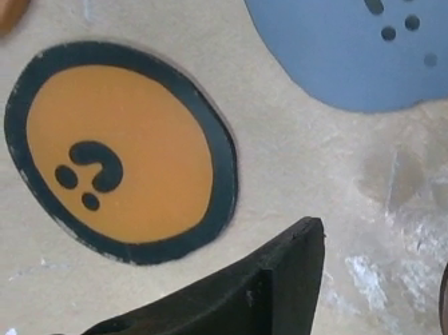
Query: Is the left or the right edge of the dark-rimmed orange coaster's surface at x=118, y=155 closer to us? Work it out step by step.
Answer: Normal (right, down, forward): x=-0.54, y=0.32, z=-0.78
Result: the right edge
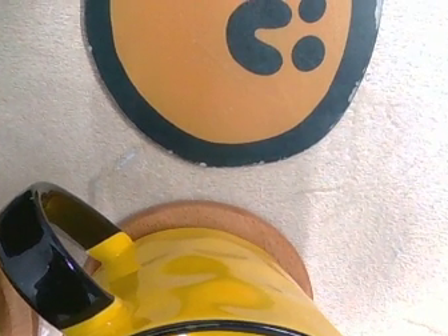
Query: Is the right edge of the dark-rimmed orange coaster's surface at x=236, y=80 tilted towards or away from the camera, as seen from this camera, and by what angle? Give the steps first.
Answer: Normal (right, down, forward): x=0.11, y=0.18, z=-0.98
Result: away from the camera by 8°
